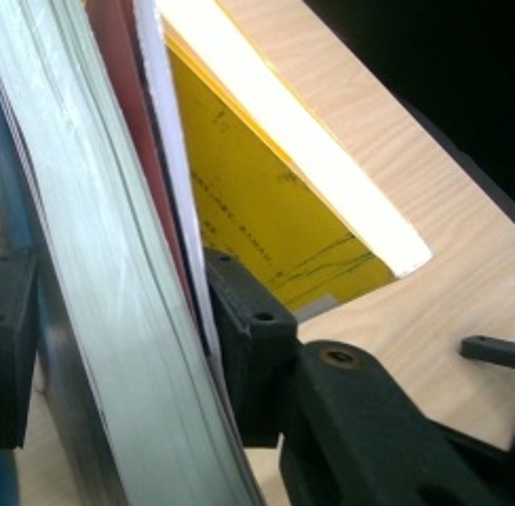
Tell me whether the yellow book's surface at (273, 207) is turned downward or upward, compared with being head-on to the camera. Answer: down
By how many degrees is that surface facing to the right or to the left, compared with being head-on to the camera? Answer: 36° left
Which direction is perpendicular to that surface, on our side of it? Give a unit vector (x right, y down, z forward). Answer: (-0.56, 0.47, -0.68)
